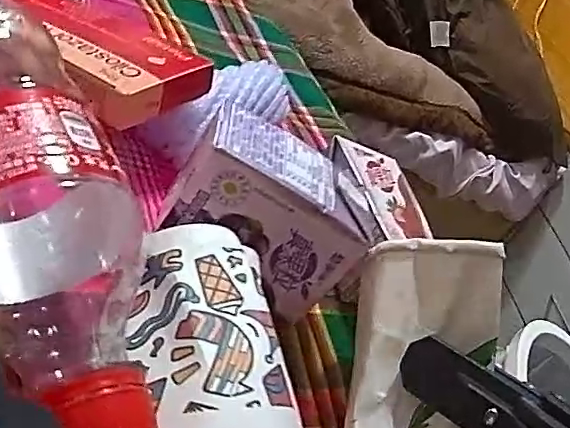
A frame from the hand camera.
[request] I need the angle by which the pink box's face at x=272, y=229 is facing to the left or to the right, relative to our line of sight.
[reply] 2° left
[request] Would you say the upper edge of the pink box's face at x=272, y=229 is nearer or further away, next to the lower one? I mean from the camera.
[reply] nearer
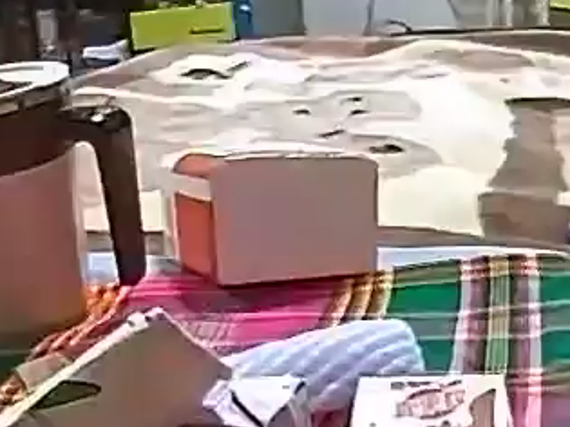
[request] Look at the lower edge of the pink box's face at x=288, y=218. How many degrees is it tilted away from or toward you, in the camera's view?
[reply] 6° away
